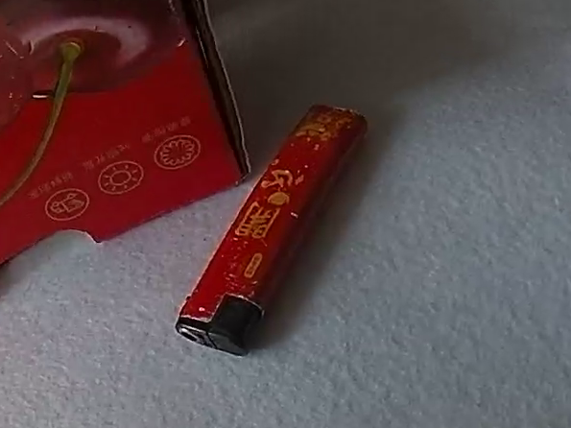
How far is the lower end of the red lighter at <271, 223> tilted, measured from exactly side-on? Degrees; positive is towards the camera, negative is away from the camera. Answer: 29
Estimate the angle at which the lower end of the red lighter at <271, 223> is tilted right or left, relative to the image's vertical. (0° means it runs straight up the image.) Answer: left by 31°
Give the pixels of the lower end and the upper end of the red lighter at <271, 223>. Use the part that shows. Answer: <204, 347> and <346, 106>
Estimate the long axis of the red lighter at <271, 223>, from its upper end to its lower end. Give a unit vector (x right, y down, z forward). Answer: x=-0.43, y=0.77, z=-0.48
